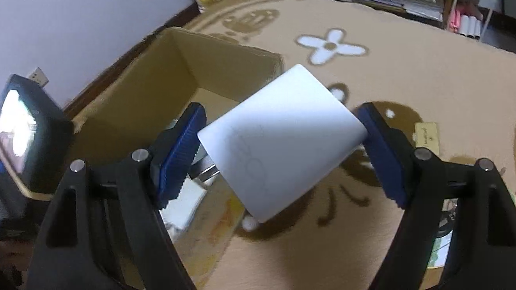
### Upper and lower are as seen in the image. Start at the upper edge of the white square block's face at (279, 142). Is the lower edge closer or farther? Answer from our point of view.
Closer.

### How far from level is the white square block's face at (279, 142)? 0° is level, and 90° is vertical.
15°.

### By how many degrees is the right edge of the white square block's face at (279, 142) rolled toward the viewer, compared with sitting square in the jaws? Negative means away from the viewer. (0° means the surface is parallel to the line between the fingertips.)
1

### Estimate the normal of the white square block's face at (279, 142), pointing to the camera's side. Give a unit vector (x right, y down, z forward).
x=-0.10, y=-0.20, z=-0.98

